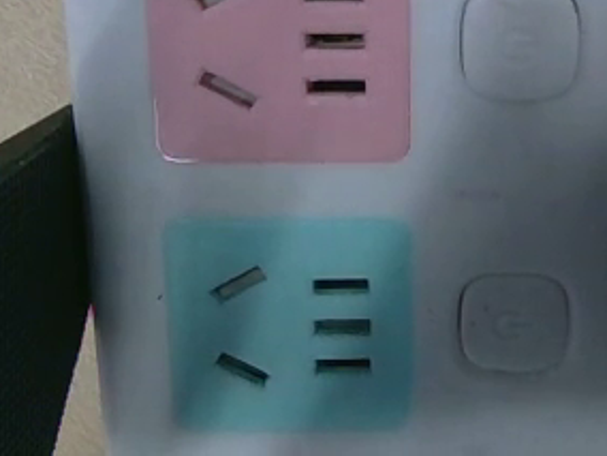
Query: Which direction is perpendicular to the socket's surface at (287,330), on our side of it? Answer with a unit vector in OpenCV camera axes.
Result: x=-0.12, y=0.46, z=-0.88
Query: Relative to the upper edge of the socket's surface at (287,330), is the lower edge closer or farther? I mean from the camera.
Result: Farther
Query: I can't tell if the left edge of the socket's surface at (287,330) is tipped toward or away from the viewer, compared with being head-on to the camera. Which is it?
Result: Away
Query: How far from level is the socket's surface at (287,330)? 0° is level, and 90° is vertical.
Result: 2°
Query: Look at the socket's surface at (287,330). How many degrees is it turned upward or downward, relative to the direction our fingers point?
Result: 37° up
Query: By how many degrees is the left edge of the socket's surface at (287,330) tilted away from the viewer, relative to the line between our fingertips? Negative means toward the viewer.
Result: 0
